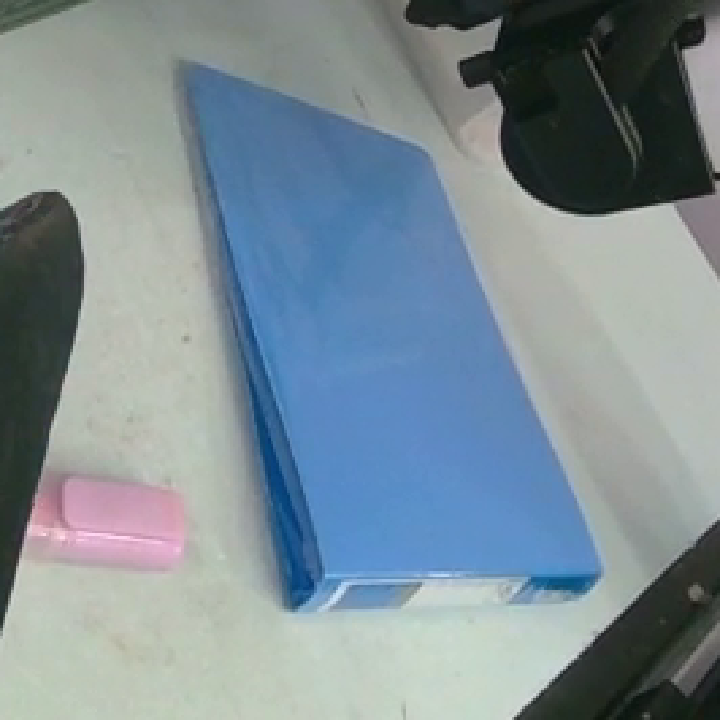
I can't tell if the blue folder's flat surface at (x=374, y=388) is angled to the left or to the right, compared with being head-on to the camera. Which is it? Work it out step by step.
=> Normal (right, down, forward): x=0.66, y=-0.49, z=-0.57
Result: Right.
